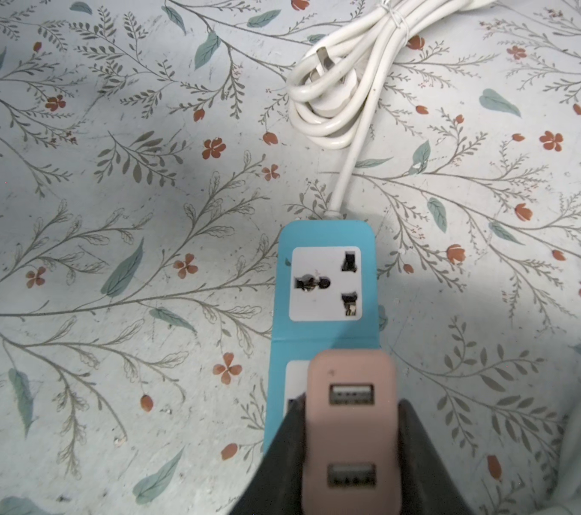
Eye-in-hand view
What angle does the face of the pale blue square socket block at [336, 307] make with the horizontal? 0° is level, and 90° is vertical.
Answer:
1°
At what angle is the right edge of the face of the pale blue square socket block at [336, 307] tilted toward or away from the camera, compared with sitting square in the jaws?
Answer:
0°
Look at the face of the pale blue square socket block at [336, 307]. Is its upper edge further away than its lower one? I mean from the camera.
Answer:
yep
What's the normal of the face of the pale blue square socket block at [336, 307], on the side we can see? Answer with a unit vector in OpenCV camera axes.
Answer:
(-0.19, -0.34, -0.92)
